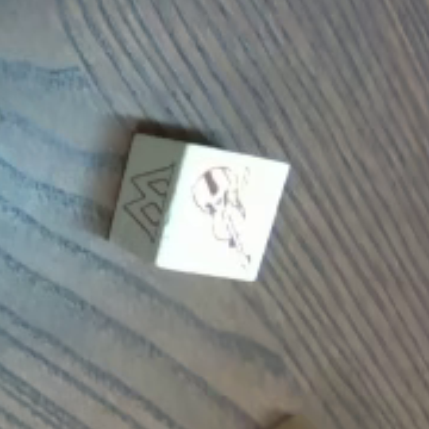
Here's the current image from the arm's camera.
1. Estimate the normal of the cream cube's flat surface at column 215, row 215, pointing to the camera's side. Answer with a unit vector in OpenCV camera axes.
x=0.52, y=0.16, z=-0.84
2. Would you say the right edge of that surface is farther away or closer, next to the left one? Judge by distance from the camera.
Farther away
